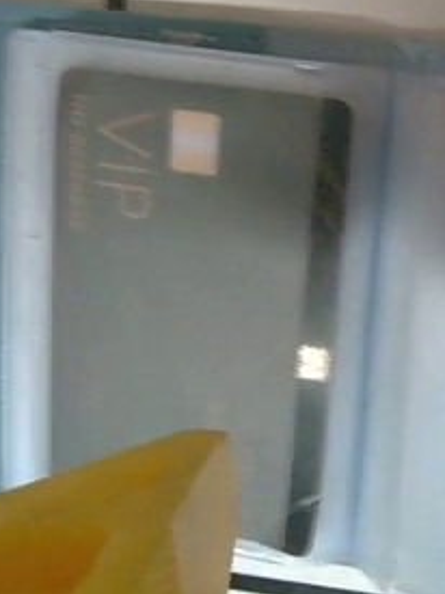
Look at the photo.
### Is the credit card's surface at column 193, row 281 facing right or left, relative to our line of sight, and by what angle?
24° left

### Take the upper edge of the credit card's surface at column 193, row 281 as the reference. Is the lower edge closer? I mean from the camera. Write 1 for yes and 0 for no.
0

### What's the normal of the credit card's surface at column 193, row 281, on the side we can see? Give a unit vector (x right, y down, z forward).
x=-0.35, y=0.32, z=-0.88

